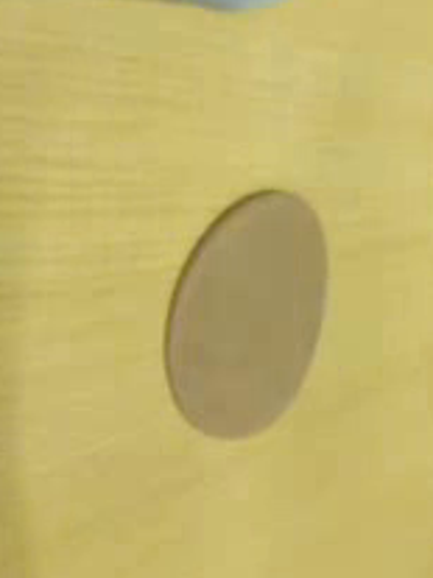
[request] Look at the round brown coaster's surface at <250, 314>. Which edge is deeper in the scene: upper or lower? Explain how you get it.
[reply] Normal (right, down, forward): [0.80, 0.24, -0.55]
Result: the lower edge
